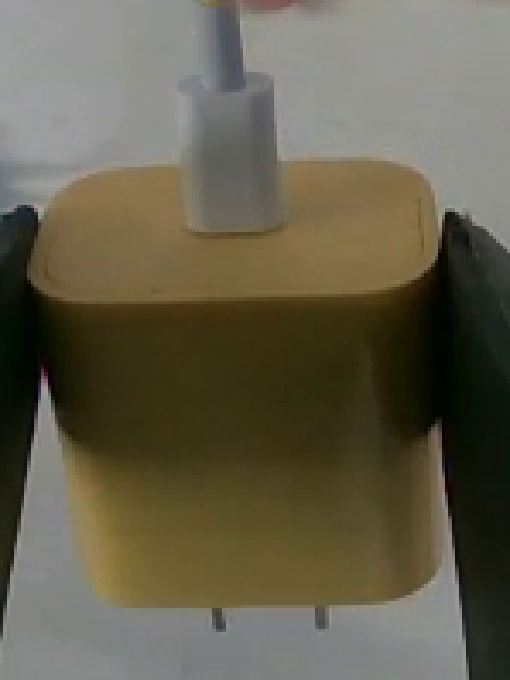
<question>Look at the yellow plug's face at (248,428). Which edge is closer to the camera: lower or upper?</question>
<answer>Upper.</answer>
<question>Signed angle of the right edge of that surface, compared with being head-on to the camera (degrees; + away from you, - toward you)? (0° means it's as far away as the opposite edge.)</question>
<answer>-5</answer>
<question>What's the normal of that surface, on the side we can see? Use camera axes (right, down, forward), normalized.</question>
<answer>(-0.06, 0.58, -0.81)</answer>
